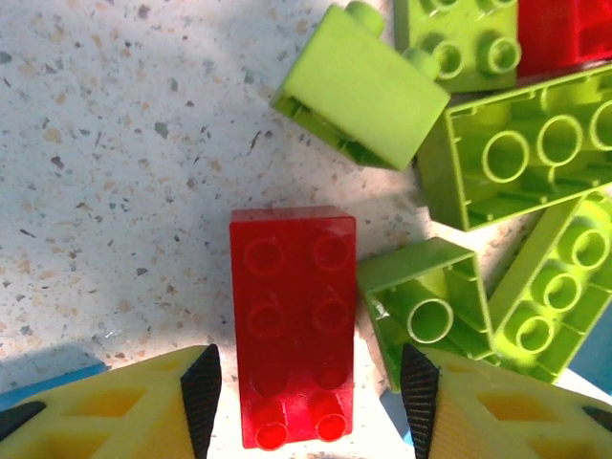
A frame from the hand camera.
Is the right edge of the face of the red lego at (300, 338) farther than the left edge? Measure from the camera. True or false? true
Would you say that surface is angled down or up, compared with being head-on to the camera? down
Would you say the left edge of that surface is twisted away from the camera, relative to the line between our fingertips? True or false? false
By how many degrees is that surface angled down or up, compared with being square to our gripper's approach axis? 15 degrees up
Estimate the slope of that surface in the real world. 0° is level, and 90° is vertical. 1 degree
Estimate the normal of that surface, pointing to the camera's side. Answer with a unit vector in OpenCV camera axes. (0.16, 0.21, -0.97)
